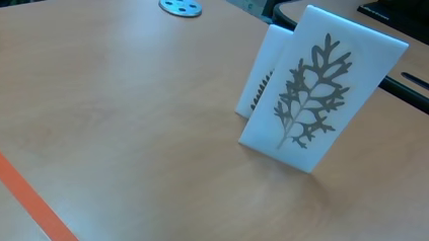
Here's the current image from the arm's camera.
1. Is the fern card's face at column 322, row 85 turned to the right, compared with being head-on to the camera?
no
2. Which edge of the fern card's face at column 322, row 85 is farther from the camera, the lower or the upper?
the lower edge
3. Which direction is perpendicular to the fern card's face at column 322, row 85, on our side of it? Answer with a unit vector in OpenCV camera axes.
x=-0.35, y=0.43, z=-0.83
